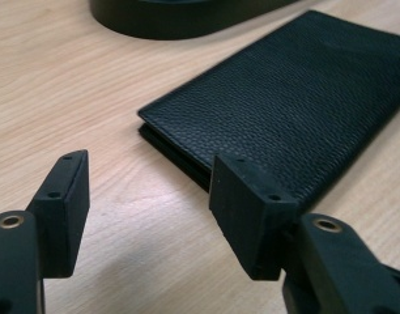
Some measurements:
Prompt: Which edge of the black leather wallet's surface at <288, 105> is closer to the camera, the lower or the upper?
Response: The lower edge.

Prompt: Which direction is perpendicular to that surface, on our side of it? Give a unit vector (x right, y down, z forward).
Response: (0.18, -0.62, -0.76)

